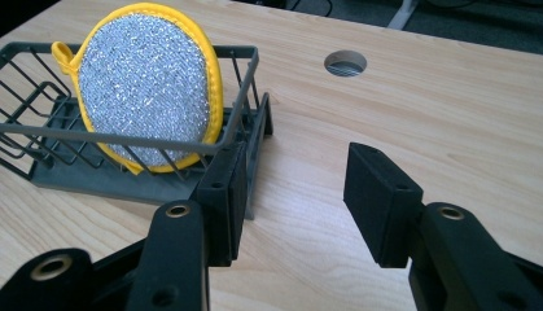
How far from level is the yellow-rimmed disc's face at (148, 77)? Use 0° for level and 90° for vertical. 40 degrees
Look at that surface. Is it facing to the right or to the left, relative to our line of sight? Left
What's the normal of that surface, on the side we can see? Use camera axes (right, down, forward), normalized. [-0.21, 0.10, -0.97]
